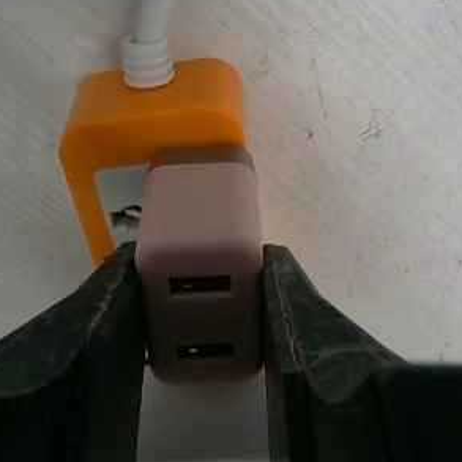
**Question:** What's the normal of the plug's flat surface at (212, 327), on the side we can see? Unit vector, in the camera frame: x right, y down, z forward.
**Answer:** x=0.02, y=0.53, z=-0.85

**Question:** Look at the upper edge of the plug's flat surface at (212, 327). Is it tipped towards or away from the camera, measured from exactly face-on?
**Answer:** Towards the camera

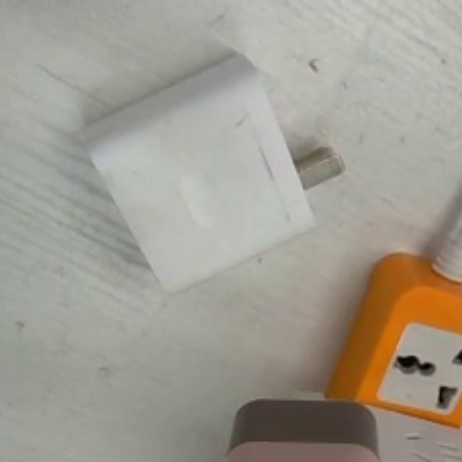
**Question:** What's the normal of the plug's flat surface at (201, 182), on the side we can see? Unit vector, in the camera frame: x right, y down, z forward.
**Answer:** x=0.16, y=0.33, z=-0.93

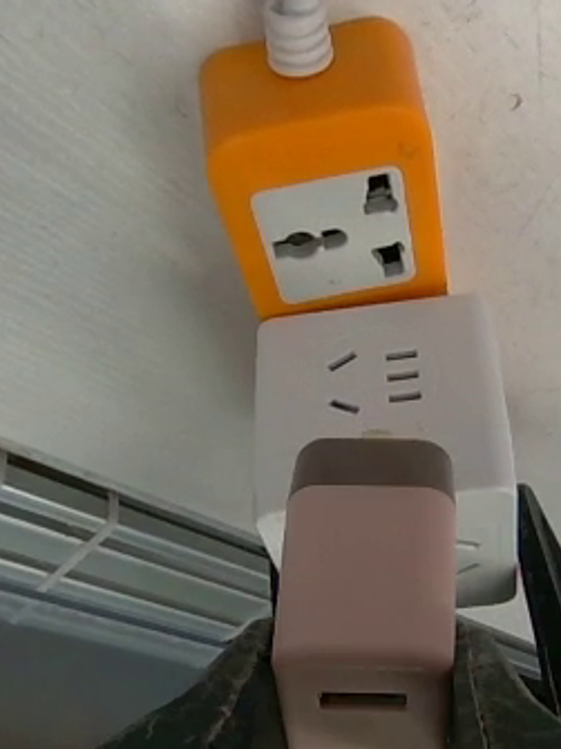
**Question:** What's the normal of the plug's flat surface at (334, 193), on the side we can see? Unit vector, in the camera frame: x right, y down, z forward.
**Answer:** x=0.05, y=0.74, z=-0.67

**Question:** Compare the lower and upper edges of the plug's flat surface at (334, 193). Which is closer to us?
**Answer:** The upper edge

